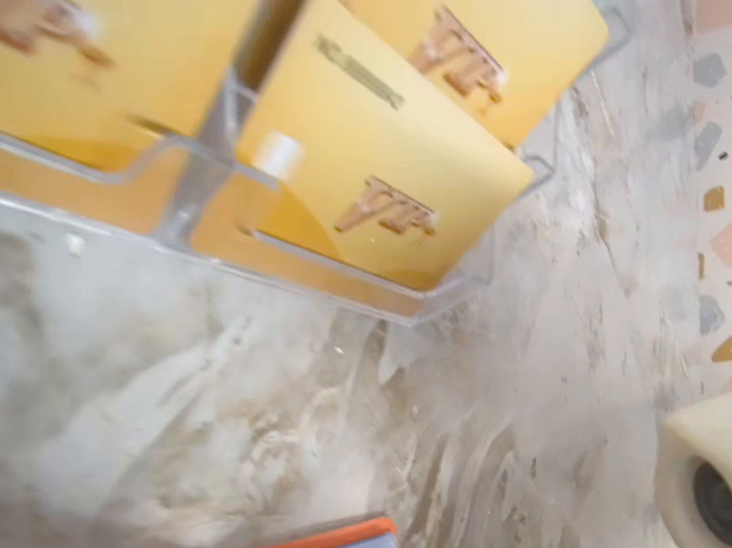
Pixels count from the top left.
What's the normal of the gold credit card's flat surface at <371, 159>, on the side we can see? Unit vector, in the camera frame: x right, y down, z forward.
(0.41, 0.69, -0.60)
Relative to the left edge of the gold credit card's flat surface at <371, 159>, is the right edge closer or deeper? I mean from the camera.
deeper
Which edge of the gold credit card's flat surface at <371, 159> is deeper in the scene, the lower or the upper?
lower
